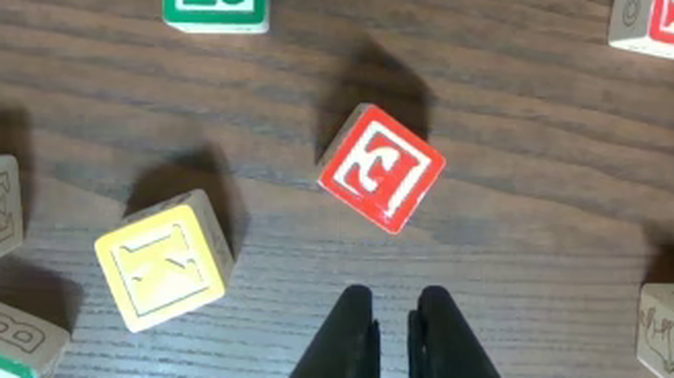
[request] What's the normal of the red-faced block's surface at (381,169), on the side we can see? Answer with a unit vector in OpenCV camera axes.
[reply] (0.05, 0.15, -0.99)
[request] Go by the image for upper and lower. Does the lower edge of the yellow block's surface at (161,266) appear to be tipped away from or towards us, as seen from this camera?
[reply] away from us
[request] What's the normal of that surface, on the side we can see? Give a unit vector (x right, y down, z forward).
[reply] (0.06, 0.16, -0.98)
